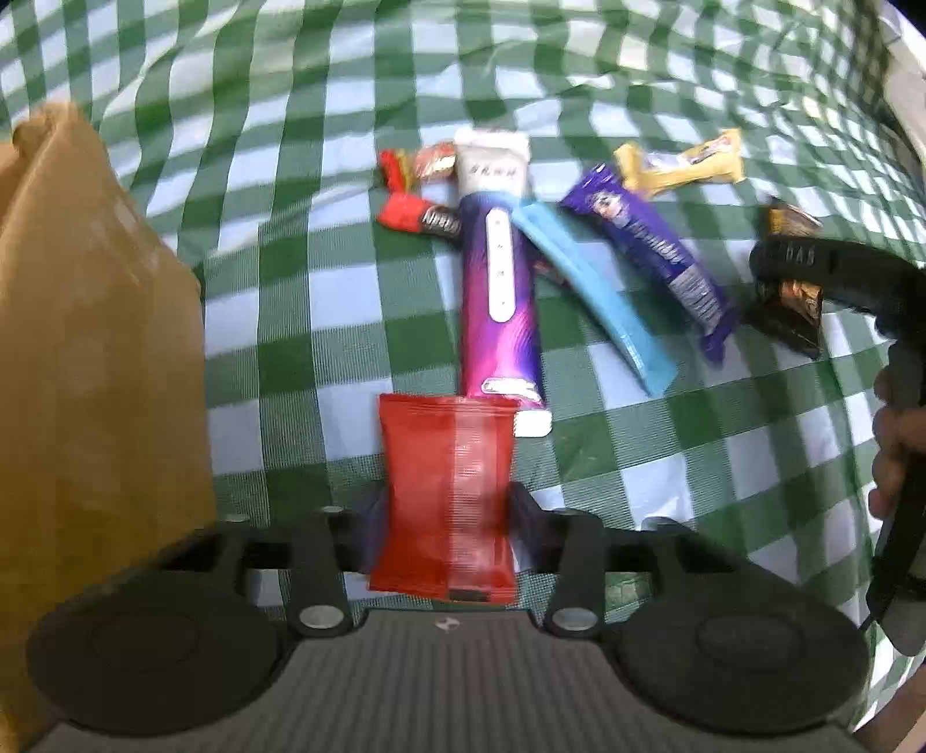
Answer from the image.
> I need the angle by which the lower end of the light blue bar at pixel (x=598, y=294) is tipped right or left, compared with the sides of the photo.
right by 39°
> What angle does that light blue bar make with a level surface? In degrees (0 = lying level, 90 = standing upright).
8°
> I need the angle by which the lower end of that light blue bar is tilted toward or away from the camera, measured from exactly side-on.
0°
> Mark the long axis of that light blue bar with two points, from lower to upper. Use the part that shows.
(x=670, y=389) and (x=520, y=205)
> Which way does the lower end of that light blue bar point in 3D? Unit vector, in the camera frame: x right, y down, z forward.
[0.63, 0.78, -0.06]
